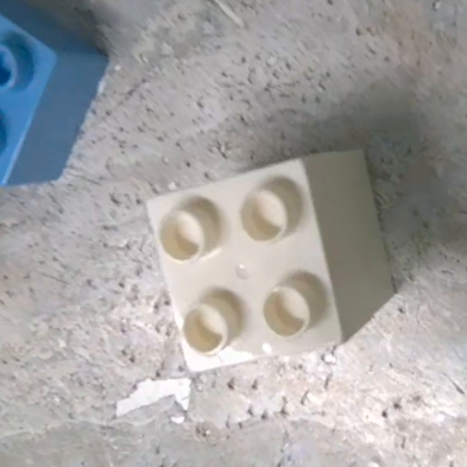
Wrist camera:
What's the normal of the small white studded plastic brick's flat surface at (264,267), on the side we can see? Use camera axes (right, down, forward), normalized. (-0.30, 0.05, -0.95)
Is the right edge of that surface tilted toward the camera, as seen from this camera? Yes
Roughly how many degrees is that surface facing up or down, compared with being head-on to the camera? 6 deg down
